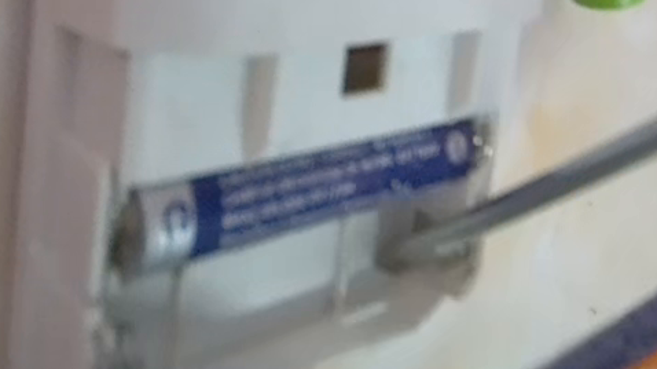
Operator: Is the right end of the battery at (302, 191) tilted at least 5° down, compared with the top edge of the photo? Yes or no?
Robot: No.
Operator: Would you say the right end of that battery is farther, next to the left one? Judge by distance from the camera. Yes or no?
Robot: Yes.
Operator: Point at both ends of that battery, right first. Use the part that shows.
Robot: (493, 139) and (109, 243)
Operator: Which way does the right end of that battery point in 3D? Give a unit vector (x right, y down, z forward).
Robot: [0.72, -0.18, 0.67]
